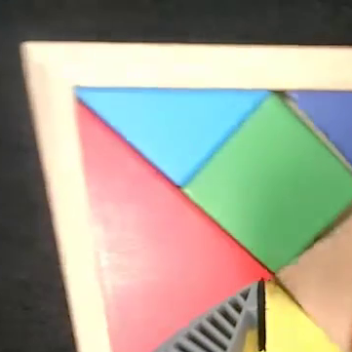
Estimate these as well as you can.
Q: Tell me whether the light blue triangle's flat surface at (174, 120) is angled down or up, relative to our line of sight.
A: Down
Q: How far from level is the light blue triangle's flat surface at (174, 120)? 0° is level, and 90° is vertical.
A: 3°
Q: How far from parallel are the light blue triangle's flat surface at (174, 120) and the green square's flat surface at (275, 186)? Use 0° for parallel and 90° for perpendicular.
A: 4°
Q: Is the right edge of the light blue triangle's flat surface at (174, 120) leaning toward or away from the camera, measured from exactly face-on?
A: Toward the camera
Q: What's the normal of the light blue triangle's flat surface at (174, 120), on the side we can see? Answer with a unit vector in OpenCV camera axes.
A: (-0.20, 0.28, -0.94)
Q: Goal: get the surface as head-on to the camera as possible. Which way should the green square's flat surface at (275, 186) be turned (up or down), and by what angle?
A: Turn it up by 14°
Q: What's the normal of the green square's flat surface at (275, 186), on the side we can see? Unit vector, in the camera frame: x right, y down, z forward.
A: (-0.21, 0.22, -0.95)
